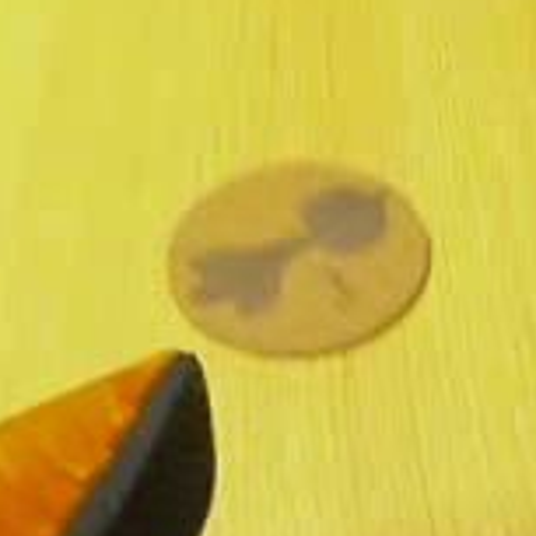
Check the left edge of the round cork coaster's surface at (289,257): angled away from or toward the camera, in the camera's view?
Away from the camera
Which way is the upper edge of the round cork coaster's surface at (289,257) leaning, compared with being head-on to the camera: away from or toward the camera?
Away from the camera
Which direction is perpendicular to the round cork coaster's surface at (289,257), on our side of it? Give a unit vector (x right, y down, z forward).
x=-0.15, y=-0.56, z=-0.81
